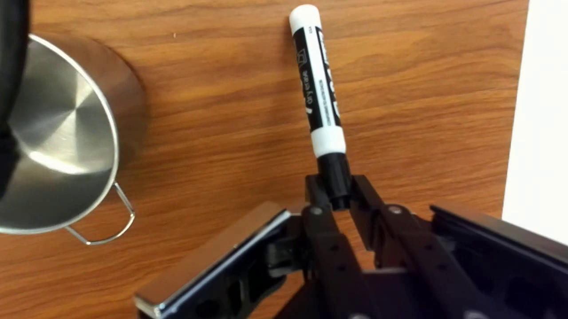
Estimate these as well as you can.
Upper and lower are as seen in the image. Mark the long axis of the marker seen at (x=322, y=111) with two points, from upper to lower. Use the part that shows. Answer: (x=301, y=5) and (x=341, y=209)
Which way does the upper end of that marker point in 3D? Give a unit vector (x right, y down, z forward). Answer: (-0.16, -0.96, 0.22)
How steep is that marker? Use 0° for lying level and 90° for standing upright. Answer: 33°.
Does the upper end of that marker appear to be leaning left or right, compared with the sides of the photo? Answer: Left.
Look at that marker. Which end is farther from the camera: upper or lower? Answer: The upper end.
